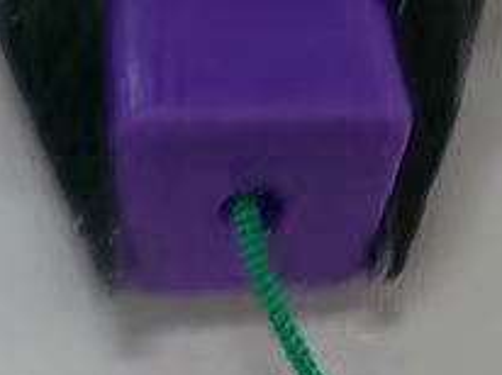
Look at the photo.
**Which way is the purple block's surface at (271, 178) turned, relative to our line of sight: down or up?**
down

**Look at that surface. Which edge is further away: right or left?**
right

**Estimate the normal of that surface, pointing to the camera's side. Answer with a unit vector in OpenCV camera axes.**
(0.13, 0.72, -0.69)

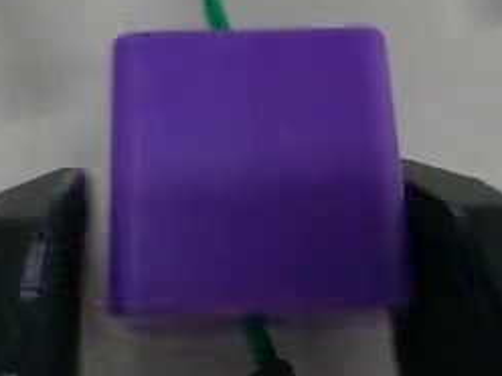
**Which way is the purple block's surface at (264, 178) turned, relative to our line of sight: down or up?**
up

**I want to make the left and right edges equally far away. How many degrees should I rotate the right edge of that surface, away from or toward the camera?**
turn it toward the camera by 5°

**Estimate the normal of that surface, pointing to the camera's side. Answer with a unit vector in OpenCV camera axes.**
(0.07, -0.25, -0.97)

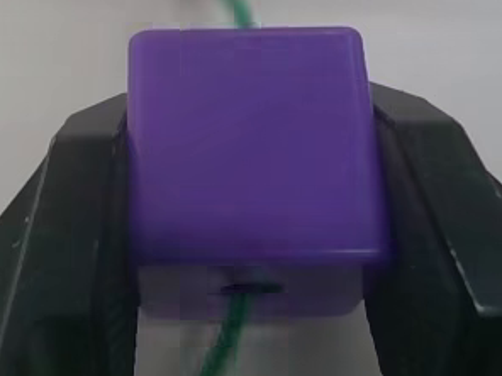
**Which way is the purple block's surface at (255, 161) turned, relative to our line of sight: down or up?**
up

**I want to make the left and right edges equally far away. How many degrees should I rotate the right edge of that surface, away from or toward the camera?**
turn it toward the camera by 3°

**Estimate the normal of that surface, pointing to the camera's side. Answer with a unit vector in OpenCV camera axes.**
(0.04, -0.27, -0.96)

